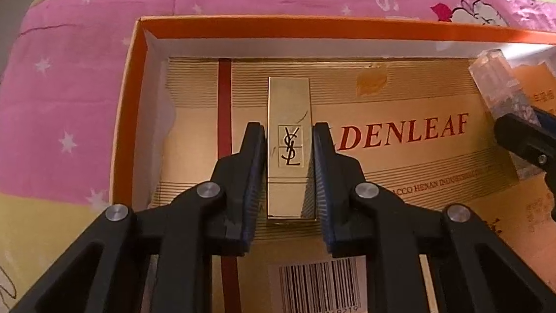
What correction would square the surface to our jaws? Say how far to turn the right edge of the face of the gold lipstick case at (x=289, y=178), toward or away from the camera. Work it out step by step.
Normal (right, down, forward): (0.03, -0.27, -0.96)
Line between the fingertips: (1.00, 0.01, -0.03)
Result: turn it 3 degrees toward the camera
